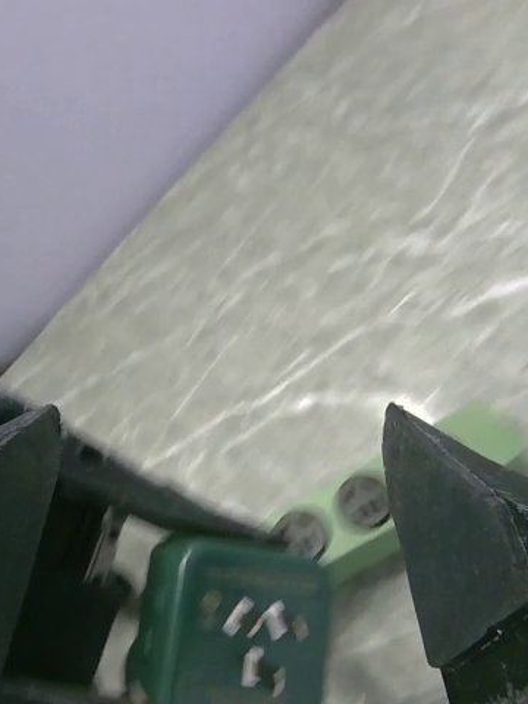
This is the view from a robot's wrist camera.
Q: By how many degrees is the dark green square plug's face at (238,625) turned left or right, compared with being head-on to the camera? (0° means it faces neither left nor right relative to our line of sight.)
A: right by 18°
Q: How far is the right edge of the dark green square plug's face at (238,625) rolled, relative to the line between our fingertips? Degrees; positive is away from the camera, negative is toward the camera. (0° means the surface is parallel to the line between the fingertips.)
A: 18
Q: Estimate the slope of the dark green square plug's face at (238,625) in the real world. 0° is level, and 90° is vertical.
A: 54°
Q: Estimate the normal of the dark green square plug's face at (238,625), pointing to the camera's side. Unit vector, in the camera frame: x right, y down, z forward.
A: x=0.34, y=-0.23, z=-0.91
